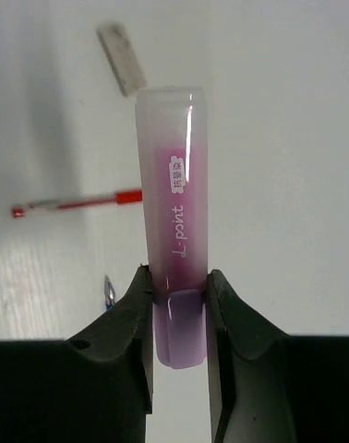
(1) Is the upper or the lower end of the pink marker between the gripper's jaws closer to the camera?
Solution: the upper end
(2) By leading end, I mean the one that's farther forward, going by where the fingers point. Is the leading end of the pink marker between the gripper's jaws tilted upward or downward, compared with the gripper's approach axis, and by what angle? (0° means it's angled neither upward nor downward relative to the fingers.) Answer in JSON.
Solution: {"direction": "up", "degrees": 62}
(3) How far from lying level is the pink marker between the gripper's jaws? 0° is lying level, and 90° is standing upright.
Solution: 9°
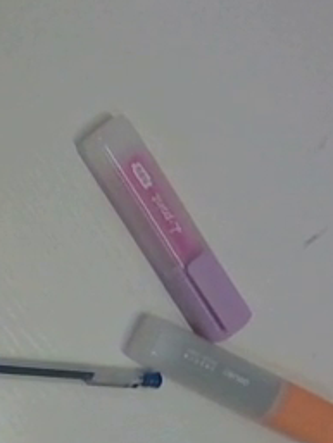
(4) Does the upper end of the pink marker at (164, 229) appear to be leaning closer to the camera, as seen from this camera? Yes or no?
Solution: yes
